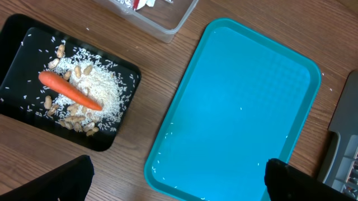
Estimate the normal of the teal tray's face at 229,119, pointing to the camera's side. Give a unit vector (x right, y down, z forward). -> [0.10, 0.00, -1.00]
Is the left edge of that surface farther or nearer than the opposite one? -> nearer
